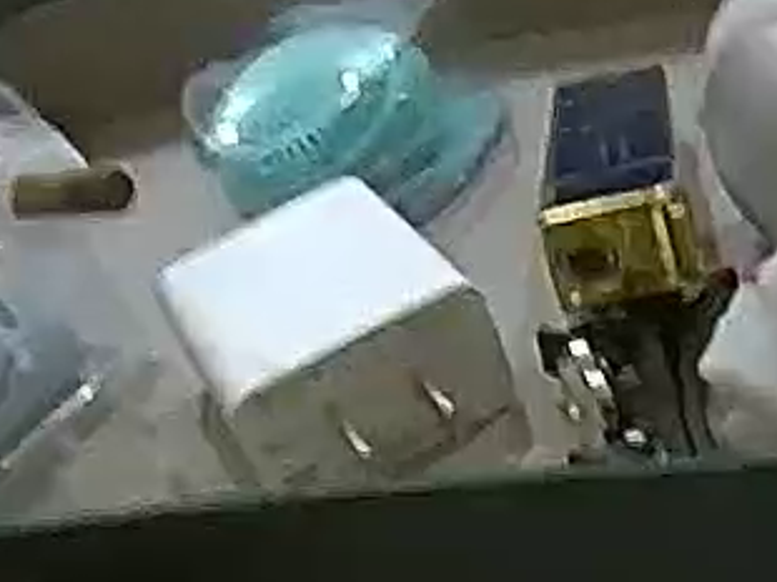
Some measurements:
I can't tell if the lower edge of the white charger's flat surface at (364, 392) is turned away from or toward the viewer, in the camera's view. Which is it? Away.
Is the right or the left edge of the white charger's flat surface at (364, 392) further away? The right edge.
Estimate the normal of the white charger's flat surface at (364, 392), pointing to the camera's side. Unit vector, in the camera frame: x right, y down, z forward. x=0.28, y=0.23, z=-0.93
